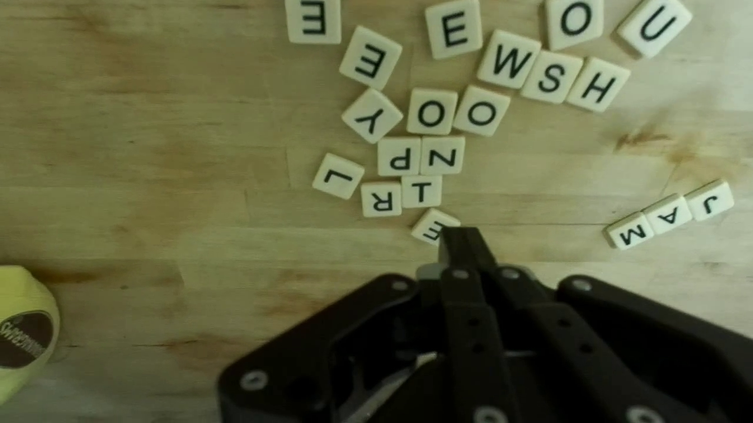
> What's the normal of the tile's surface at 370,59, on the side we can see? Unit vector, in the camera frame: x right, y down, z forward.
x=0.05, y=0.62, z=-0.78
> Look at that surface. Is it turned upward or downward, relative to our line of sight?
Down.
